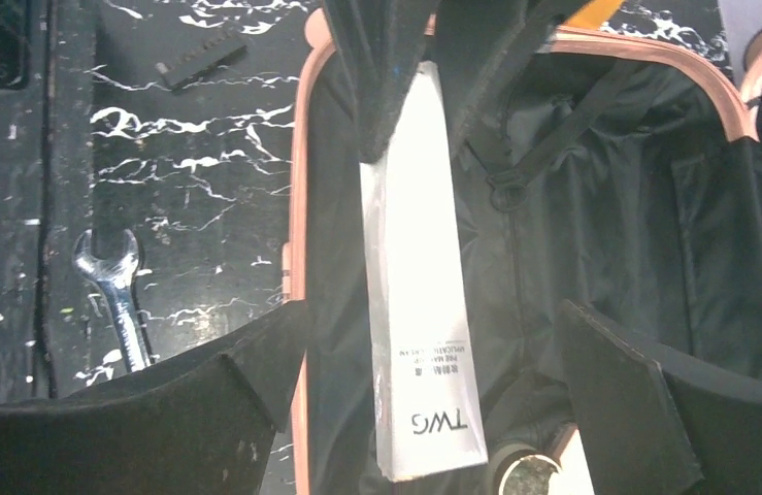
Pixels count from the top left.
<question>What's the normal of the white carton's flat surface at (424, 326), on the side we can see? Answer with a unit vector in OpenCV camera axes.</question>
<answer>x=0.18, y=-0.31, z=-0.93</answer>
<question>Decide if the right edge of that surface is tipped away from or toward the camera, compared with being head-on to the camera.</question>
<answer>Away from the camera</answer>
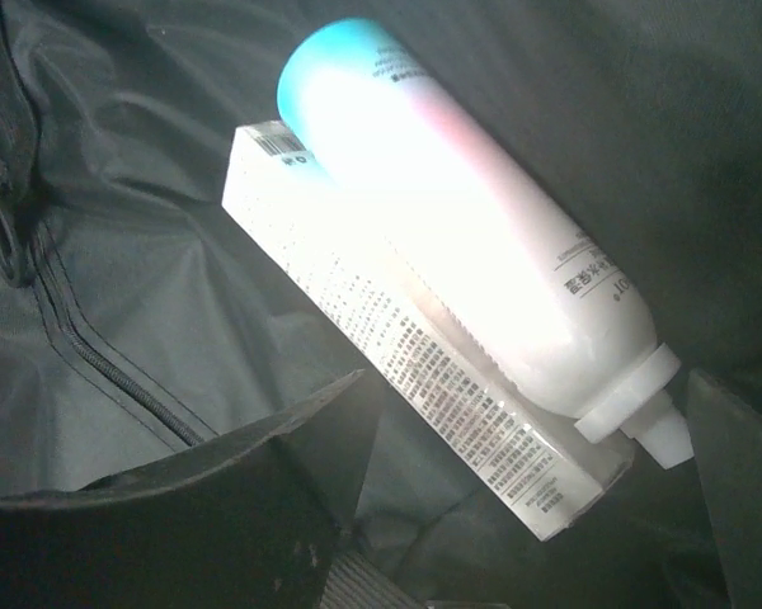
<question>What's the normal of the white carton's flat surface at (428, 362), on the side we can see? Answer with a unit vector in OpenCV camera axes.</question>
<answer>x=-0.68, y=0.23, z=-0.70</answer>
